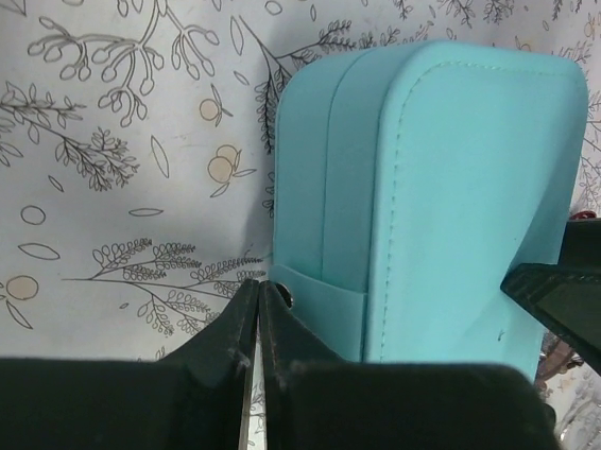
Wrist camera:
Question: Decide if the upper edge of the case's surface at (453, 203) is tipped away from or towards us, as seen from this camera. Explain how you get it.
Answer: Normal (right, down, forward): (0.58, 0.20, -0.79)
Result: Towards us.

